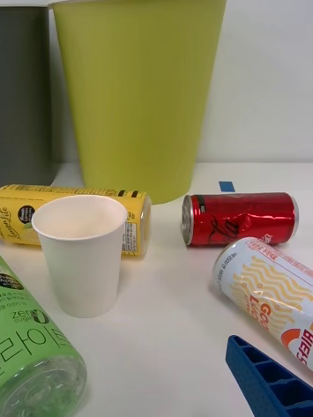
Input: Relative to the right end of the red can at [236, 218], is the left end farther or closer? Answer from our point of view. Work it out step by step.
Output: Ends: left [181, 221]; right [298, 215]
Axis, right to left (right, down, forward): x=-0.99, y=0.04, z=-0.11
Result: closer
